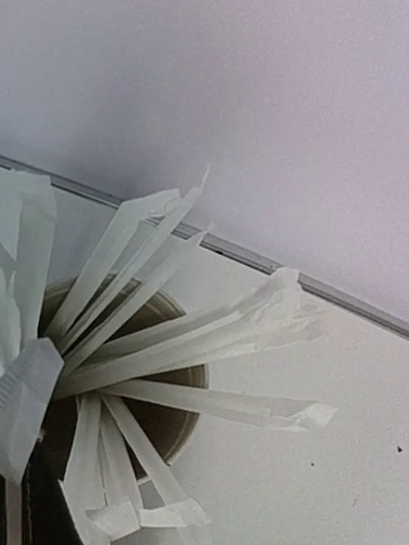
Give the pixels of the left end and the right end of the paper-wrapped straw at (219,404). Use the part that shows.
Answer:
(106,382) and (334,420)
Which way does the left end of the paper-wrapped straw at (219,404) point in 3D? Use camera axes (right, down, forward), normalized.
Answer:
[-0.81, 0.06, 0.58]
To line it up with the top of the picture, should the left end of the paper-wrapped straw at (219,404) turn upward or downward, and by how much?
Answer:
turn it 10° down
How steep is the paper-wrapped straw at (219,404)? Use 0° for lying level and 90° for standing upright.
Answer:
56°
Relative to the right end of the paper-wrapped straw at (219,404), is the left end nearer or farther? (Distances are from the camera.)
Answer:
farther
